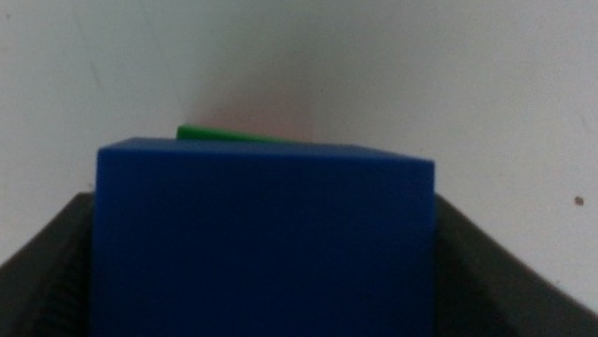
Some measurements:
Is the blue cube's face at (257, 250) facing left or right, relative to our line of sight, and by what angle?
right by 6 degrees
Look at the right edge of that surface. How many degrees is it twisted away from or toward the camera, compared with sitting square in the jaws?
away from the camera by 2 degrees
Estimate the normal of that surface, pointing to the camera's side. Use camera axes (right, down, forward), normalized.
[0.17, 0.04, -0.99]
